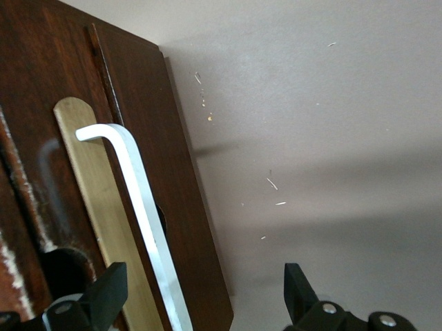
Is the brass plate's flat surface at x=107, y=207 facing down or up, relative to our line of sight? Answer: Up
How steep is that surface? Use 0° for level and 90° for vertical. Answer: 89°
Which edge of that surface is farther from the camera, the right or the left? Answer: Right
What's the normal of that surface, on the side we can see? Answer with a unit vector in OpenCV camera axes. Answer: [0.91, -0.23, -0.35]
